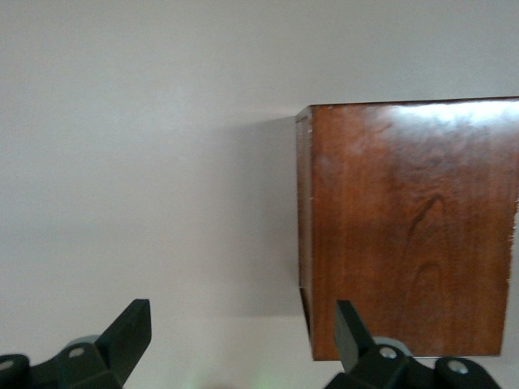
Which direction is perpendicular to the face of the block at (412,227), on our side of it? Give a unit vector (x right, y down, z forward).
x=-0.03, y=0.18, z=-0.98
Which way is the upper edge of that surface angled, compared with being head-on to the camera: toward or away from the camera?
toward the camera
